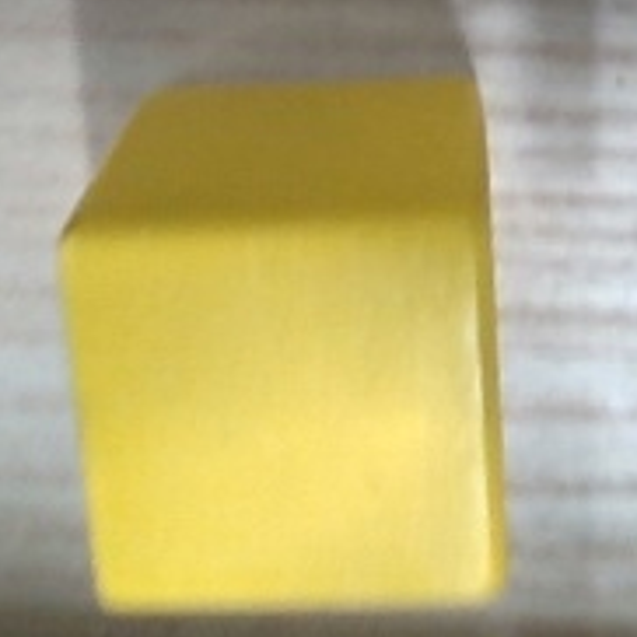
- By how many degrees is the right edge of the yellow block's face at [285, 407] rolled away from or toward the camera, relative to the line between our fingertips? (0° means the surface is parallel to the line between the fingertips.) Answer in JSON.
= {"direction": "toward", "degrees": 3}
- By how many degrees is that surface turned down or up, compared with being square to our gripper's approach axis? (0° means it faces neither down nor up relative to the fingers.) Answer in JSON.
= {"direction": "down", "degrees": 1}
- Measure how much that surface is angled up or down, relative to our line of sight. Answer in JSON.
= {"direction": "down", "degrees": 28}
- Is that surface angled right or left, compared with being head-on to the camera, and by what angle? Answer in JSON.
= {"direction": "left", "degrees": 7}
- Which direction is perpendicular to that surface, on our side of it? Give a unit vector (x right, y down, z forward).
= (-0.08, 0.41, -0.91)
